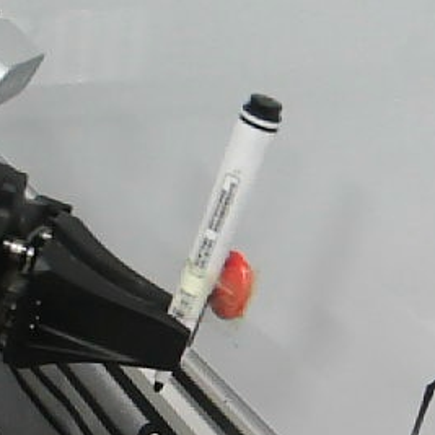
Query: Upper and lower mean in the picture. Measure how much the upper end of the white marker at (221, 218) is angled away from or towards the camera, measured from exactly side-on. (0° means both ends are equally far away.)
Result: 23° towards
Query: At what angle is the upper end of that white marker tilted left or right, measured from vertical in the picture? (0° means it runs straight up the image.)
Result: 20° right
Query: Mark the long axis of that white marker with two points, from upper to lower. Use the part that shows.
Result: (266, 96) and (179, 333)
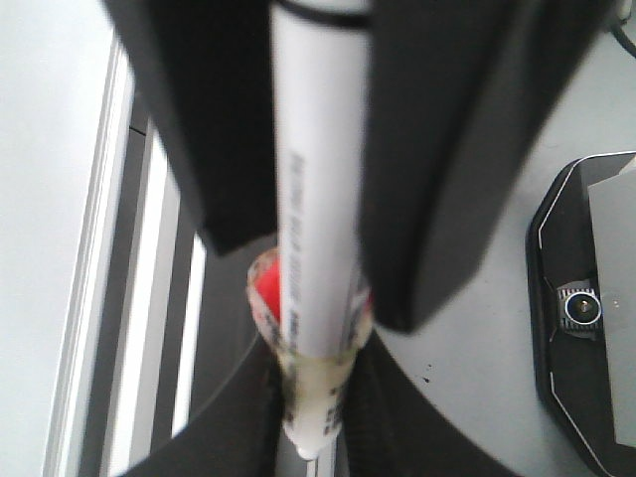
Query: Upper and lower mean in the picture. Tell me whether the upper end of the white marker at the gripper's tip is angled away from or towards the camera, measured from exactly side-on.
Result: towards
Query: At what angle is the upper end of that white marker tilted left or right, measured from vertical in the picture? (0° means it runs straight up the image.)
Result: 1° left
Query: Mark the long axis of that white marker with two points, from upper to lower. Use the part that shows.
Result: (316, 0) and (321, 458)
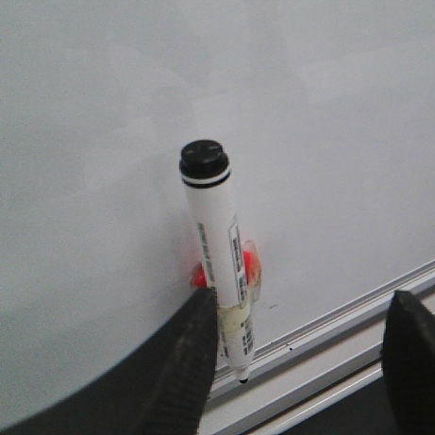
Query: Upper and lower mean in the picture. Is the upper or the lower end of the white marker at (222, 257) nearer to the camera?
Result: upper
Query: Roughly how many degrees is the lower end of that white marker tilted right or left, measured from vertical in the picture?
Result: 11° right
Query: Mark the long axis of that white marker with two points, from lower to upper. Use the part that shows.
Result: (247, 381) and (199, 140)
